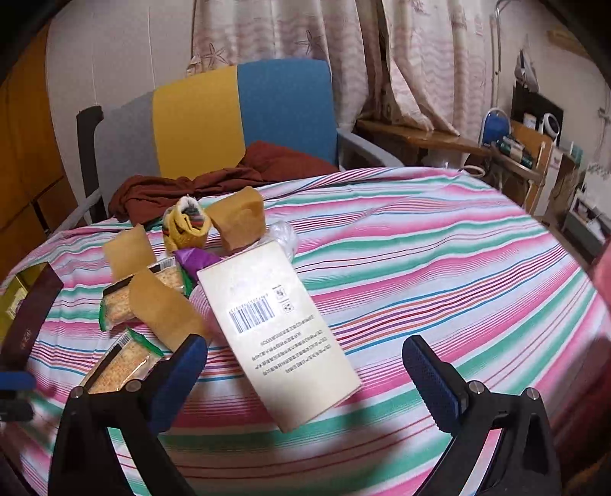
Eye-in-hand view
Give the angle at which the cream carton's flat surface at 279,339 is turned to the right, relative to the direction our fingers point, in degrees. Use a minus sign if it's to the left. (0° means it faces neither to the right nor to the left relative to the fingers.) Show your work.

Normal (right, down, forward): [0.27, -0.46, -0.85]
Fingers: [-0.01, -0.18, 0.98]
Result: 19

